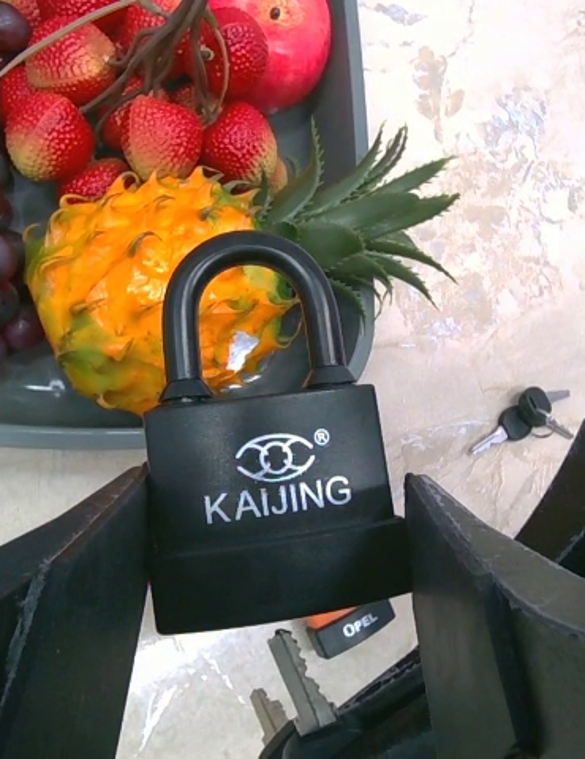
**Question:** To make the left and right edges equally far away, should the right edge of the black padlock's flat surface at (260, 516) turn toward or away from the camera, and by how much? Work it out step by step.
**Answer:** Normal (right, down, forward): (0.07, -0.17, -0.98)
Result: turn it toward the camera by 1 deg

